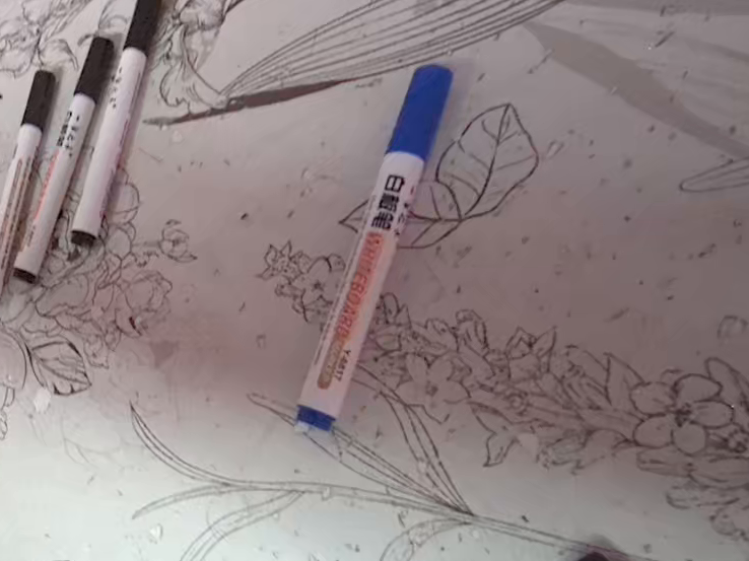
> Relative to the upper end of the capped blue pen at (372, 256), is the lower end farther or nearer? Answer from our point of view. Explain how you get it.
Ends: lower (311, 428); upper (439, 66)
Axis, upper to lower (right, down, forward): x=-0.30, y=0.92, z=-0.25
Result: Nearer.
